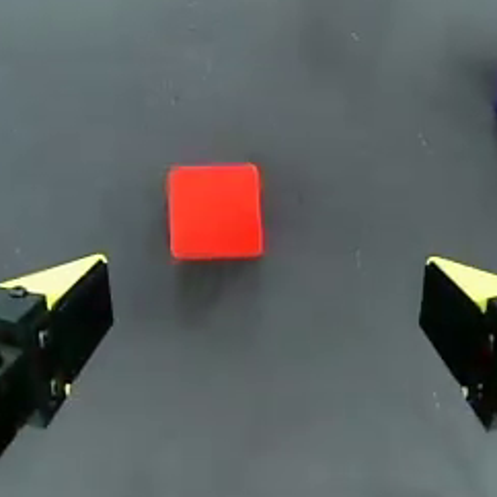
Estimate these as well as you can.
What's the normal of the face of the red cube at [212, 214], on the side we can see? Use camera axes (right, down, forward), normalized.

x=-0.05, y=0.00, z=-1.00

